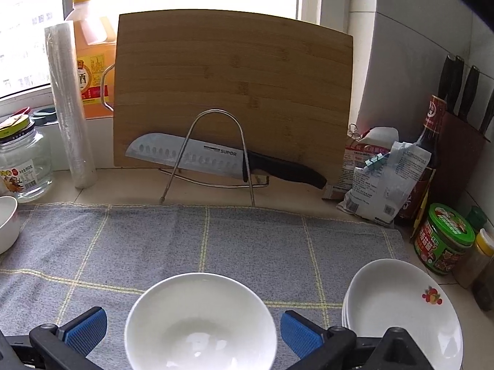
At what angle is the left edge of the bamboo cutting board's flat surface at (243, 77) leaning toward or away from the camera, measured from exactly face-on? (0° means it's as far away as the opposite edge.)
5 degrees toward

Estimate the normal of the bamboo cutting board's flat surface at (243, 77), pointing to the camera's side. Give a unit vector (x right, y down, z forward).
(0.09, 0.24, -0.97)

